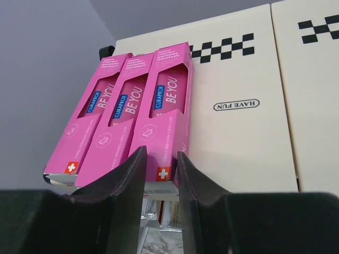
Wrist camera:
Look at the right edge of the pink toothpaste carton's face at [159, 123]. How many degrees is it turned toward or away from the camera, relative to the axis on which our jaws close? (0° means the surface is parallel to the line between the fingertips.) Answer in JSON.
{"direction": "toward", "degrees": 16}
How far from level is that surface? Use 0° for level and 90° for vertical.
4 deg
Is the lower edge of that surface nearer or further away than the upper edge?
nearer
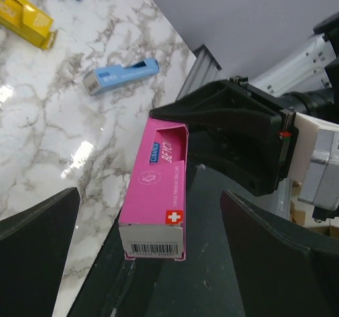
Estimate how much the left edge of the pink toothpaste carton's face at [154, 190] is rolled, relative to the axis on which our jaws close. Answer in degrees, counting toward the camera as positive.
-6
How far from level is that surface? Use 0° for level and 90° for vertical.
61 deg
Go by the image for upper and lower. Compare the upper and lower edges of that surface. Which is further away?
the upper edge
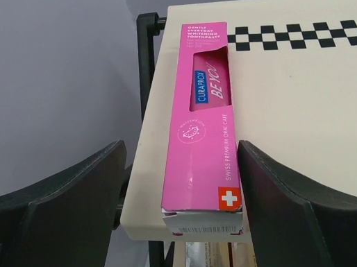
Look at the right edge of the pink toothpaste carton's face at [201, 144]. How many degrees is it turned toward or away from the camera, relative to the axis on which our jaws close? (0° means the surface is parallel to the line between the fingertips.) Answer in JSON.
{"direction": "toward", "degrees": 6}
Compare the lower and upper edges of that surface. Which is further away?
the upper edge
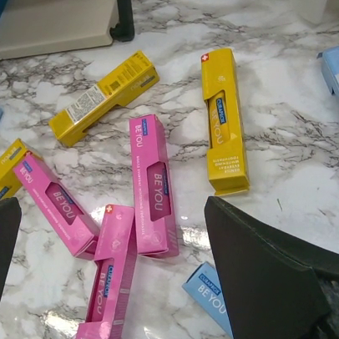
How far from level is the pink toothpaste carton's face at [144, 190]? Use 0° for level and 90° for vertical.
1 deg
